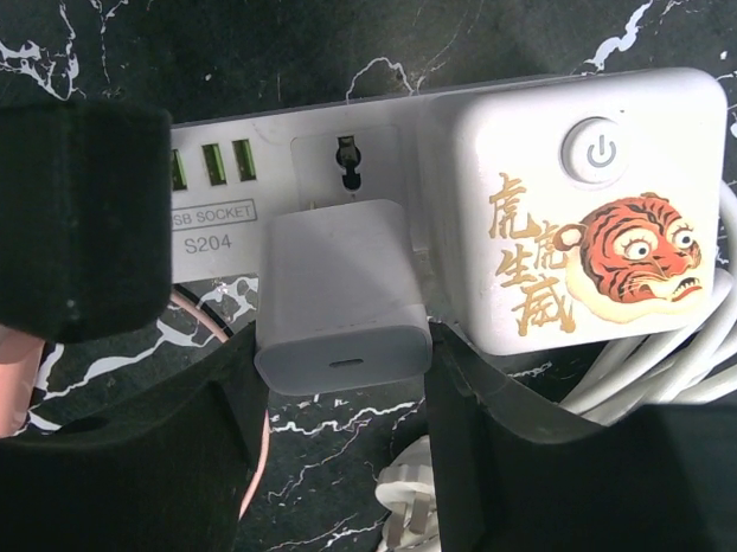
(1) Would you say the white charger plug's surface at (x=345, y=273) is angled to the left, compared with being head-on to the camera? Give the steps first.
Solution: Normal (right, down, forward): x=-0.09, y=-0.66, z=-0.74
Result: yes
